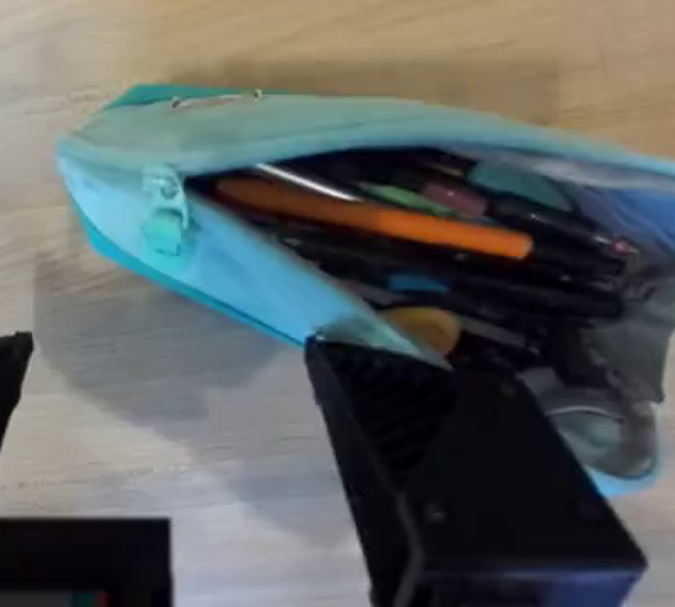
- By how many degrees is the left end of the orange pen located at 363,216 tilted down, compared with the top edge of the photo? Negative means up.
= -11
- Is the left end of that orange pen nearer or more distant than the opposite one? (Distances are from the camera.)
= nearer
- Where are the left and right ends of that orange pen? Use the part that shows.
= 215,187 and 532,249
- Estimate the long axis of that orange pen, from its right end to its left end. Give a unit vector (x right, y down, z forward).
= (-0.96, -0.21, -0.16)
